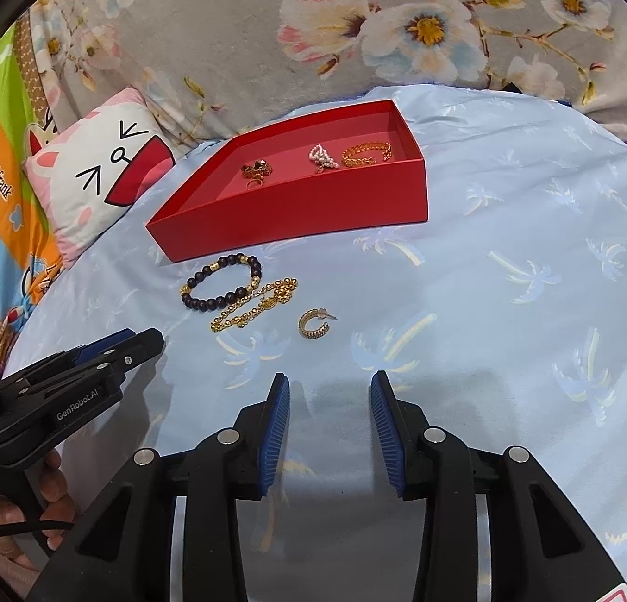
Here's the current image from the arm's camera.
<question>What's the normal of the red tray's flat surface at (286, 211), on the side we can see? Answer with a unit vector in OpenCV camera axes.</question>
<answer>[-0.13, 0.77, -0.63]</answer>
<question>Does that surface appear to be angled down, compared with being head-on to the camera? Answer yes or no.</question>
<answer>yes</answer>
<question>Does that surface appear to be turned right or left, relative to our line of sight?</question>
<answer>left</answer>
